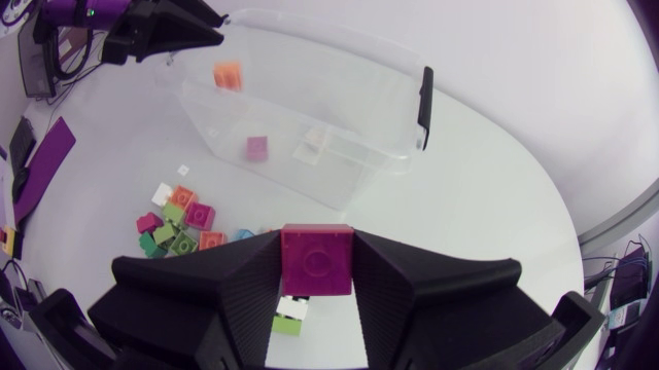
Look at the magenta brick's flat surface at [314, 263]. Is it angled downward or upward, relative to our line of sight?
down
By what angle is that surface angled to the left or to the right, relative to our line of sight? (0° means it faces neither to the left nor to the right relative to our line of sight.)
right by 2 degrees
